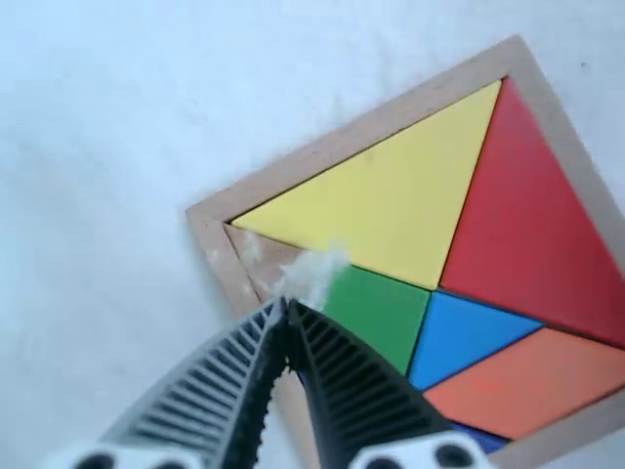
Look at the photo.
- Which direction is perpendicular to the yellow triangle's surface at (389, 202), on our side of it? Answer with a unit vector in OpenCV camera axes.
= (-0.12, -0.07, -0.99)
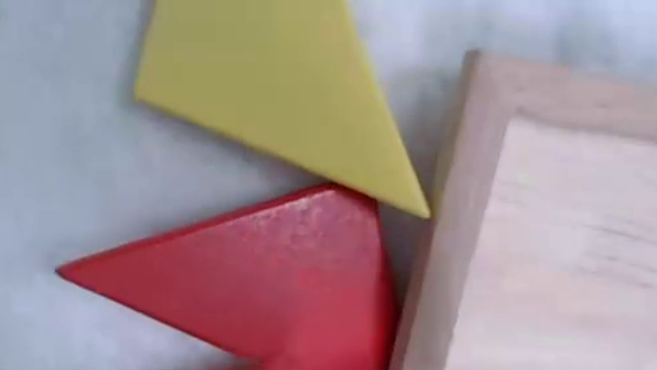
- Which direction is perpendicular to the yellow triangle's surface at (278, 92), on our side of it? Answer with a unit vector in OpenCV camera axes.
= (-0.04, 0.02, -1.00)
